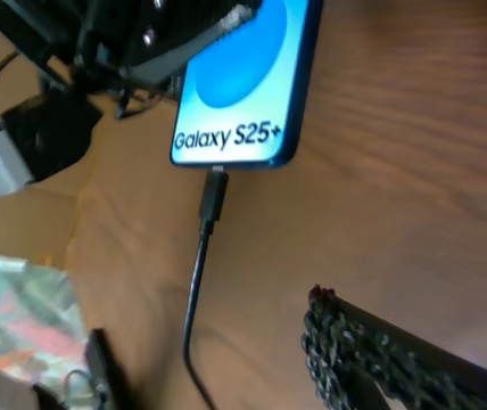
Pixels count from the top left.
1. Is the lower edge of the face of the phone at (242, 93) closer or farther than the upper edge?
Closer.
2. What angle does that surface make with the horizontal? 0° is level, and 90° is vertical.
9°.
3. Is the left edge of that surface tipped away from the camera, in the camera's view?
Yes.
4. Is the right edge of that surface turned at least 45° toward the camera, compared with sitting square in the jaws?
Yes.
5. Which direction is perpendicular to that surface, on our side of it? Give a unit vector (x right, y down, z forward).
(-0.65, -0.16, -0.75)
